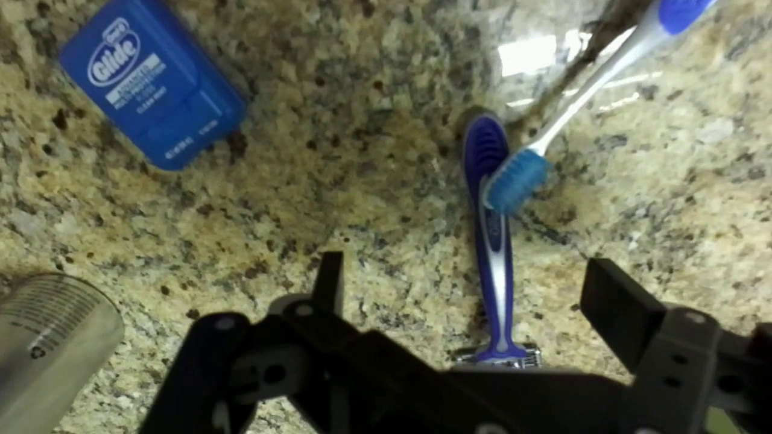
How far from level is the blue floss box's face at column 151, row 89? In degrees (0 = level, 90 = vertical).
1°

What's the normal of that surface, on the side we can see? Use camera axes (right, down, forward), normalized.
[-0.05, 0.46, -0.89]

